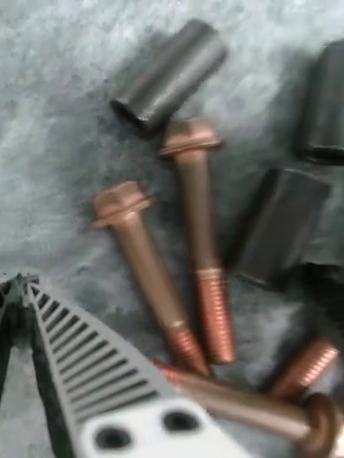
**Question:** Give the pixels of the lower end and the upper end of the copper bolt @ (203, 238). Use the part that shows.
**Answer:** (223, 362) and (185, 118)

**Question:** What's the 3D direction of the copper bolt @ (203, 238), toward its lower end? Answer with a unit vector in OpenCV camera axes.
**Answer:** x=0.15, y=0.99, z=0.09

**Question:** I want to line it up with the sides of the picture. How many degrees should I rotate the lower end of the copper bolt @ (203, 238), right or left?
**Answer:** turn it left by 9 deg

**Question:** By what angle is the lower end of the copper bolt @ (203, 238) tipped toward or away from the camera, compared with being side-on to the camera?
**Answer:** away by 7 deg

